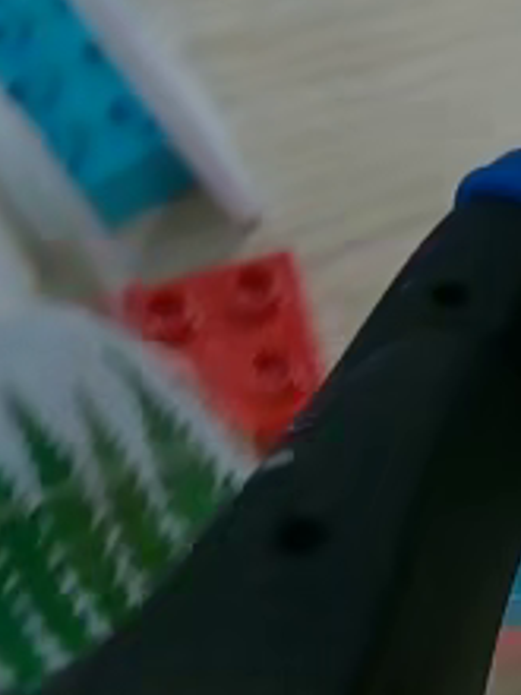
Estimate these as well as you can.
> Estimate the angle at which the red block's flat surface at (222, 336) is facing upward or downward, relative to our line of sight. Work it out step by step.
Normal (right, down, forward): (-0.19, -0.28, -0.94)
Result: Upward by 17 degrees.
